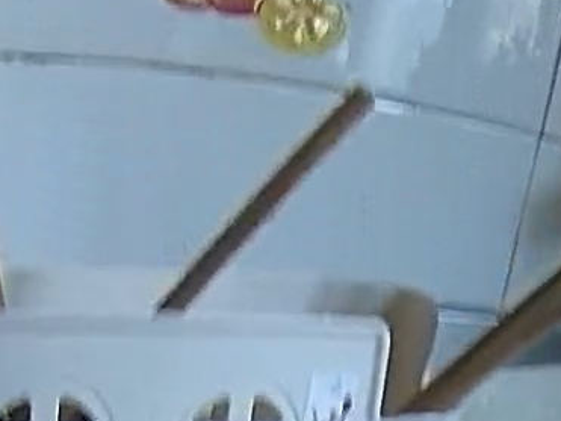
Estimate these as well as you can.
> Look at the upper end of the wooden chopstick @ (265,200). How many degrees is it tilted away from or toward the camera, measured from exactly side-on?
12 deg toward the camera
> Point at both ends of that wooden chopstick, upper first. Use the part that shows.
(369,91) and (166,314)
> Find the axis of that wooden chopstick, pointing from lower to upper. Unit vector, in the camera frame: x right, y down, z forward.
(0.65, -0.73, -0.21)
